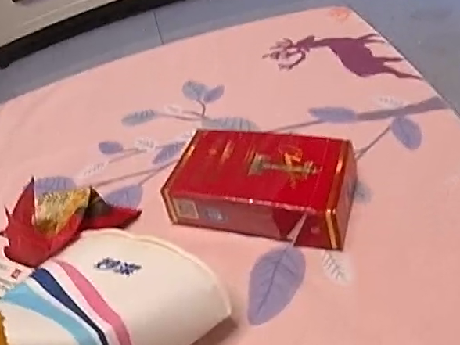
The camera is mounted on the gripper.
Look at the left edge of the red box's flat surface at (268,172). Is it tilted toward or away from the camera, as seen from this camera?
Away.
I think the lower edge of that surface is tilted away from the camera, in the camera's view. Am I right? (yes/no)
No.
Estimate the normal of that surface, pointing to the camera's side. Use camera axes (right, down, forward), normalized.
(-0.19, -0.75, -0.64)
